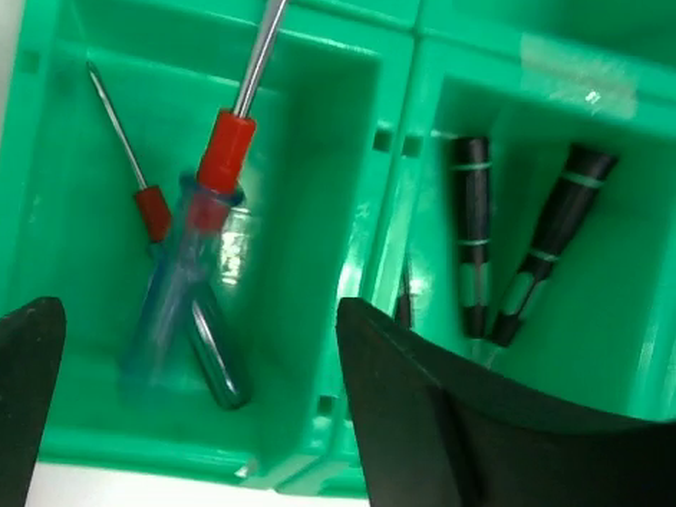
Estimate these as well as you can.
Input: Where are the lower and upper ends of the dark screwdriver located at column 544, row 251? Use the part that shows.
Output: column 496, row 345 and column 596, row 150
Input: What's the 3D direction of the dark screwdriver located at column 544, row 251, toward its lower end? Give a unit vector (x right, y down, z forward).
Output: x=-0.33, y=0.89, z=0.30
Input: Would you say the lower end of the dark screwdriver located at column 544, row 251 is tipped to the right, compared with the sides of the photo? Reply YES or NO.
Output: NO
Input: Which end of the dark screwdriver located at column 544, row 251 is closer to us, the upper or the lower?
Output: Upper.
